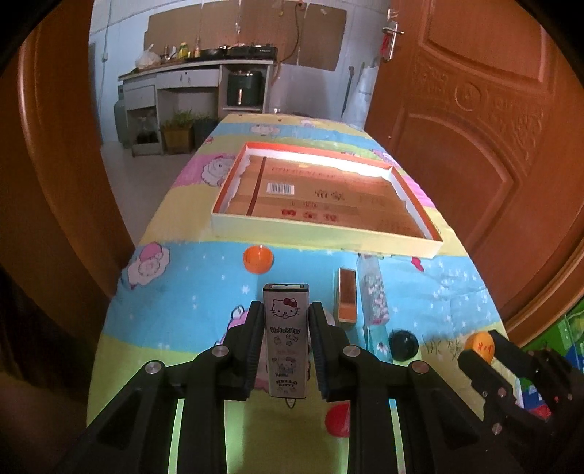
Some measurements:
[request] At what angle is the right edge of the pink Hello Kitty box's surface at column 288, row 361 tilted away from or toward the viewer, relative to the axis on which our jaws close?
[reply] Toward by 5 degrees.
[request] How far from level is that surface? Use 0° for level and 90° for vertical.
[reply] 50 degrees.
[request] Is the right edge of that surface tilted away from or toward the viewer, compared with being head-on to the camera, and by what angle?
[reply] Toward by 5 degrees.
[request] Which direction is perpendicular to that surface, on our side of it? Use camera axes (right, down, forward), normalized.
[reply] x=-0.05, y=0.05, z=-1.00
